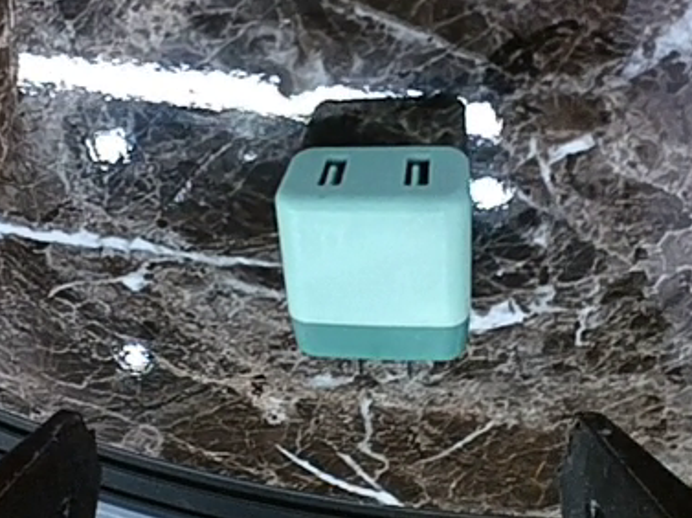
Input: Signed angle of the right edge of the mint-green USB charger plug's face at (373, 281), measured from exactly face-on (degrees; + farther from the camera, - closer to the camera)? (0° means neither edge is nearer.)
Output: -8
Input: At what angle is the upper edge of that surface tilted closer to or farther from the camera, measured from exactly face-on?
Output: 37 degrees closer
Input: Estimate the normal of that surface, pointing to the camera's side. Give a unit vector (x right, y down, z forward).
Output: [-0.16, 0.56, -0.81]
